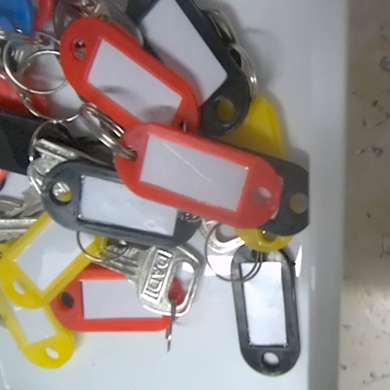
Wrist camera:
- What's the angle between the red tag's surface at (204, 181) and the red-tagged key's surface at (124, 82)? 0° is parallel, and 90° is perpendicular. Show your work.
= Normal (right, down, forward): x=-0.26, y=0.17, z=-0.95
Other normal: x=-0.31, y=0.22, z=-0.92
Result: 4°.
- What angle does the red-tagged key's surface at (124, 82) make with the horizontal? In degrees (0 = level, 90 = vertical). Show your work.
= Normal (right, down, forward): x=-0.31, y=0.22, z=-0.92
Up: x=-0.40, y=0.23, z=-0.89
Result: 5°.
